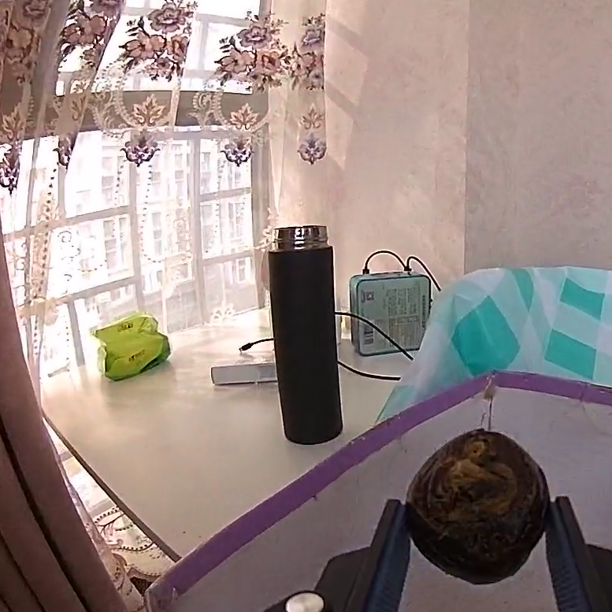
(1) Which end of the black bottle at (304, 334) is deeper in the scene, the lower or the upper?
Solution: lower
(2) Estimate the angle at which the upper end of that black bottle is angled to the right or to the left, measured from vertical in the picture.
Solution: left by 5 degrees
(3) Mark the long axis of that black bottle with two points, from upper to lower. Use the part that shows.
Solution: (297, 225) and (317, 443)
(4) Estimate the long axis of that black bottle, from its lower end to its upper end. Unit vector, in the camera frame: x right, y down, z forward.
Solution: x=-0.09, y=-0.98, z=-0.19
